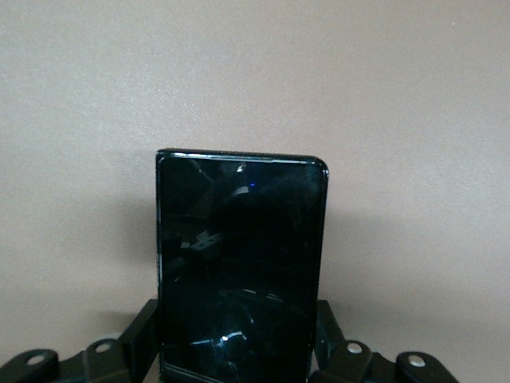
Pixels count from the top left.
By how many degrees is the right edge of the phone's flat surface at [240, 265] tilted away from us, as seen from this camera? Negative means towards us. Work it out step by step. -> Normal (right, down, forward): x=-0.07, y=0.15, z=-0.99
Result: -7
